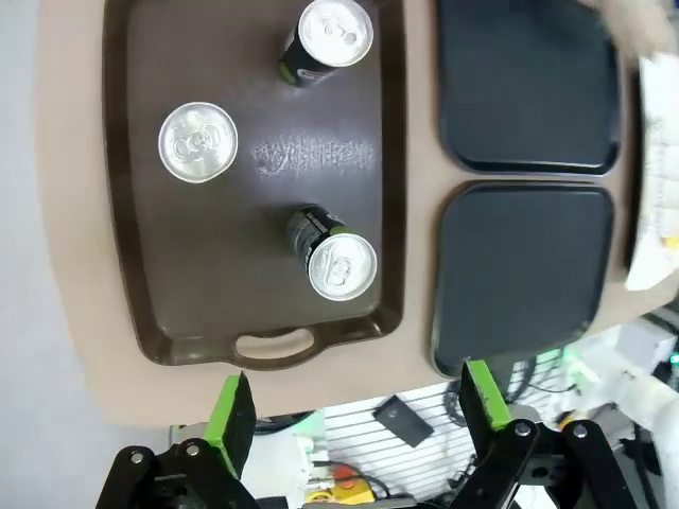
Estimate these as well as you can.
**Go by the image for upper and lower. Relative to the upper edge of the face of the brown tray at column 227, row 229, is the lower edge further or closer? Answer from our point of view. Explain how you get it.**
Normal (right, down, forward): x=0.27, y=0.29, z=-0.92
Result: Further.

